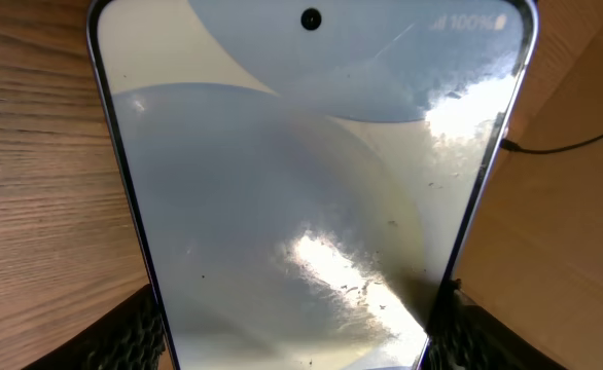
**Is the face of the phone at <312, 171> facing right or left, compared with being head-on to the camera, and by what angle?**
right by 4°

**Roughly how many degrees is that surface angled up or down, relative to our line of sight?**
down by 23°

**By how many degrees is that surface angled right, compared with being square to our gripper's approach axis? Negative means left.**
-1

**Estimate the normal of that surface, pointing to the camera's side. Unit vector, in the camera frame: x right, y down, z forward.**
[0.03, 0.43, -0.90]

